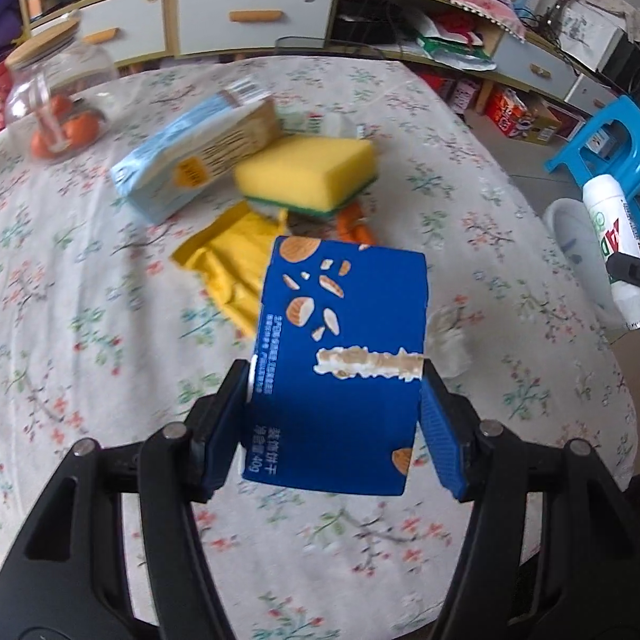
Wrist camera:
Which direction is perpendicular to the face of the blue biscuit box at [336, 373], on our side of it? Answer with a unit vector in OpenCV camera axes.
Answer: (0.01, -0.21, -0.98)
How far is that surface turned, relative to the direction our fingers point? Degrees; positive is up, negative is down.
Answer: 34
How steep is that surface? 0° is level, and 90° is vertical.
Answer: 13 degrees
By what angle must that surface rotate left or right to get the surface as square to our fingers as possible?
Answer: turn it 2 degrees left
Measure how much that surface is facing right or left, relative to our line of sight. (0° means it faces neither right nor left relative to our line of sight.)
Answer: 3 degrees right
